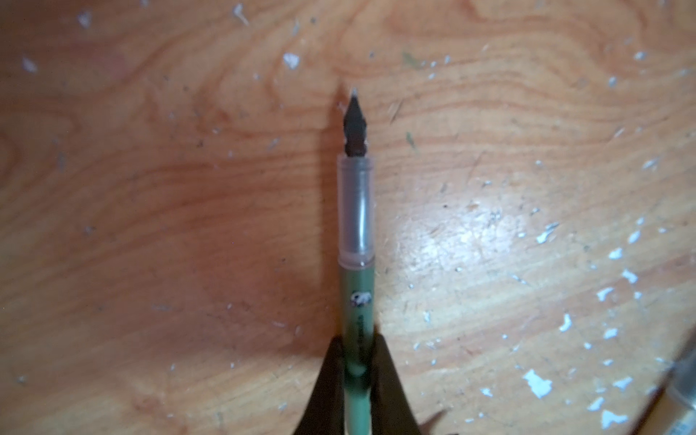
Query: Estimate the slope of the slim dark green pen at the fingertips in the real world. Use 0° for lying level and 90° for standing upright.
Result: 5°
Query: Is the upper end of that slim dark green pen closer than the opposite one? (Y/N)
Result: Y
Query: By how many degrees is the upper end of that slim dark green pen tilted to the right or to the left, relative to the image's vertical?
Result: 1° left
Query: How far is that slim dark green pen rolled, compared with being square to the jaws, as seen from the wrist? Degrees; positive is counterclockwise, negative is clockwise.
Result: 1
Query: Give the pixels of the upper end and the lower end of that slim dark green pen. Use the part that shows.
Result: x=354, y=89 and x=358, y=434
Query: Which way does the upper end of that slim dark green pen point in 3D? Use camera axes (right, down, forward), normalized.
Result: x=-0.02, y=-0.96, z=-0.28
